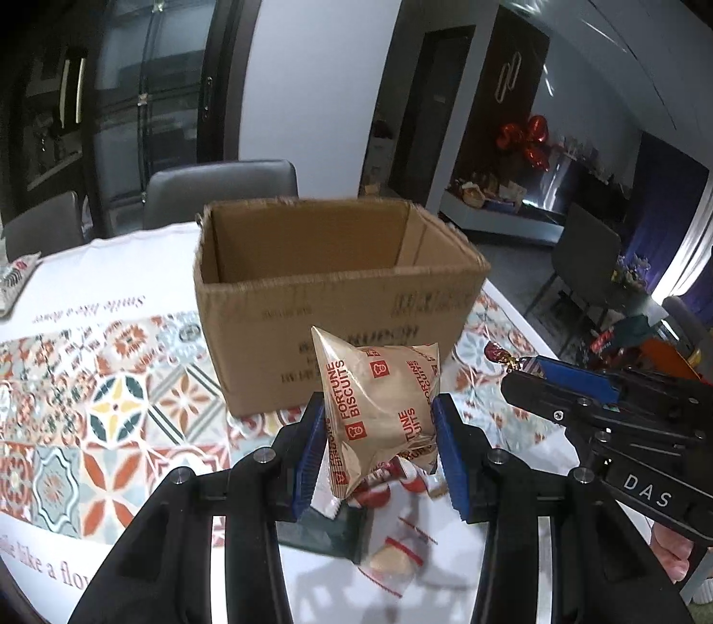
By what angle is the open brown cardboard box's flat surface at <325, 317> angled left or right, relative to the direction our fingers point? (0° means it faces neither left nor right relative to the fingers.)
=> right by 26°
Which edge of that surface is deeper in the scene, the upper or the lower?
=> lower
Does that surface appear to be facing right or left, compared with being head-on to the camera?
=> right
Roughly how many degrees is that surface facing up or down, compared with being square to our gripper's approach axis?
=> down by 33°
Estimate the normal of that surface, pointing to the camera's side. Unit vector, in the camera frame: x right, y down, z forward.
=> (0.33, 0.66, -0.68)
